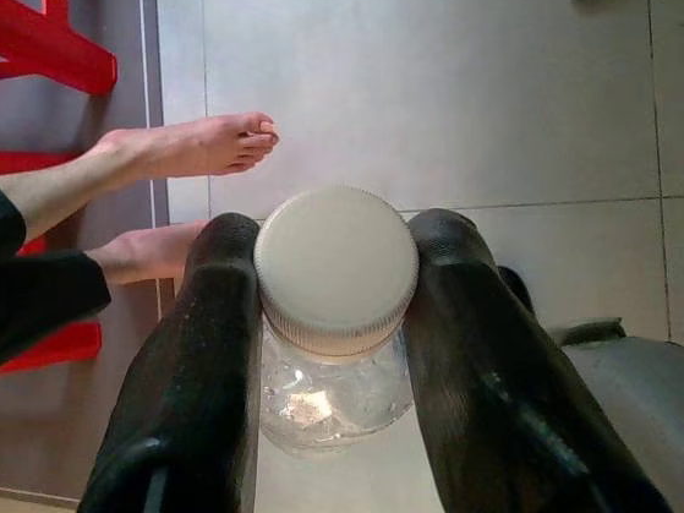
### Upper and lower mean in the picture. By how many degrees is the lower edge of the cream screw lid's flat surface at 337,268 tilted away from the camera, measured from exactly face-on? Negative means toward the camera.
-24

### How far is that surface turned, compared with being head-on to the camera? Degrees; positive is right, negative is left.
2

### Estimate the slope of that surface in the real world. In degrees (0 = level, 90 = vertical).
33 degrees.

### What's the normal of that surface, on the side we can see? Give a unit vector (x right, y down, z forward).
[0.03, -0.43, -0.90]

